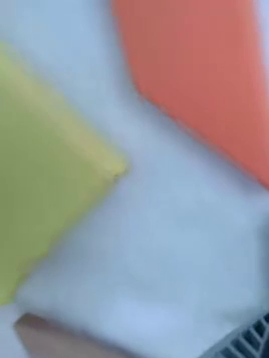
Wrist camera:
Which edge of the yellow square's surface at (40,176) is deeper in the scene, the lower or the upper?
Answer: lower
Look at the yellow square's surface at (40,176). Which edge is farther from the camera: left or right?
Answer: left
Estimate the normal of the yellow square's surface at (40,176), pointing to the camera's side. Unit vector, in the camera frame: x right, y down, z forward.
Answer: (-0.39, 0.28, -0.88)
